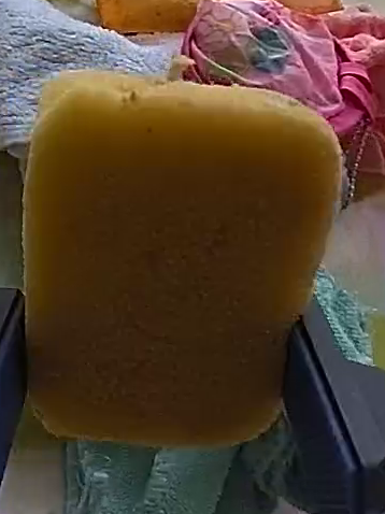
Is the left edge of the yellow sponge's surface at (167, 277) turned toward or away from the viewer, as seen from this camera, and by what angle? Toward by 4°.
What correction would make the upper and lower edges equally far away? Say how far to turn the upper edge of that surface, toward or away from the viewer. Turn it away from the viewer by 29°.
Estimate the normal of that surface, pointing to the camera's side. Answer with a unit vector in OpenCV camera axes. x=0.09, y=0.46, z=-0.88
